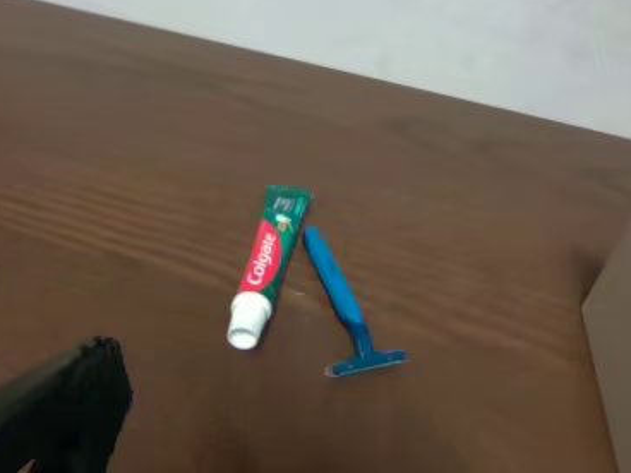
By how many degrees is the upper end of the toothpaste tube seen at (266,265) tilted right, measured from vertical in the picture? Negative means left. 18
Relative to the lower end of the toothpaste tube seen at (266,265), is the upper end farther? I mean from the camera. yep
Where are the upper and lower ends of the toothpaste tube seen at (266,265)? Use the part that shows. (292,186) and (239,348)
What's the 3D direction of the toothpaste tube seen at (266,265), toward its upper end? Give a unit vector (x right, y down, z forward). [0.13, -0.60, 0.79]
